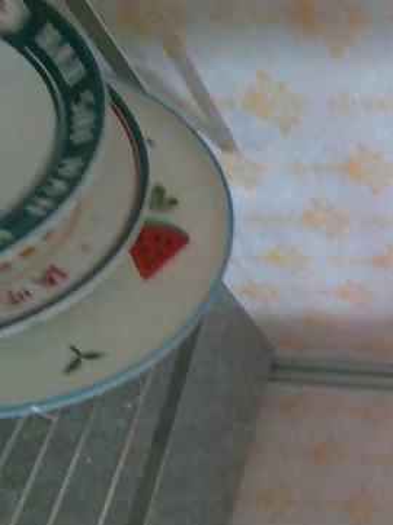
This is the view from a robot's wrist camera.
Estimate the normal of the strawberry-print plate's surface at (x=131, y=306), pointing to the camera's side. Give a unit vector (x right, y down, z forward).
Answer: [-0.21, -0.58, -0.79]
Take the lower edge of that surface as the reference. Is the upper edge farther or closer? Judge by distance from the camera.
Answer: farther
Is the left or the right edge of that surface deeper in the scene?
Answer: the left edge
